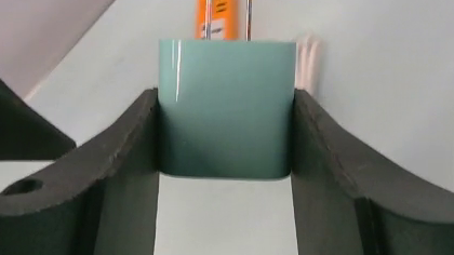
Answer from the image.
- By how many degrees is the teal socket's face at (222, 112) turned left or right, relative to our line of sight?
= 0°
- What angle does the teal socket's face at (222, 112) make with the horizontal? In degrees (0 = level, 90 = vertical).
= 38°
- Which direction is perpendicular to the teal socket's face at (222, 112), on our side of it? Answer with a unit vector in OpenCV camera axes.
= [0.01, 0.03, -1.00]
